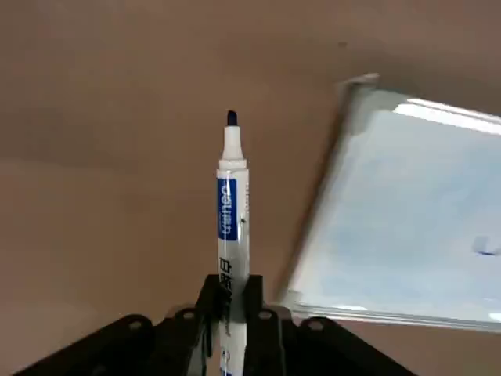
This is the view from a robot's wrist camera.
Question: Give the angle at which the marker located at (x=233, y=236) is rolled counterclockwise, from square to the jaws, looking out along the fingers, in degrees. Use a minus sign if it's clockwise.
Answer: 0

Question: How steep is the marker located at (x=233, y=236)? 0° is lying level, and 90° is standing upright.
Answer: 22°

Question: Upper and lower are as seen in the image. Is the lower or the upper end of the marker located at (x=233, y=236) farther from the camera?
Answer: lower

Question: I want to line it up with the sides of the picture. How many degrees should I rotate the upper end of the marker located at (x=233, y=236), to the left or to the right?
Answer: 0°

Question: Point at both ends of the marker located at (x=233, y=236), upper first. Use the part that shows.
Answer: (x=232, y=110) and (x=234, y=375)

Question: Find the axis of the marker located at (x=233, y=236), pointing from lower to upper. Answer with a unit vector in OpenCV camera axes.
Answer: [0.00, -1.00, -0.08]

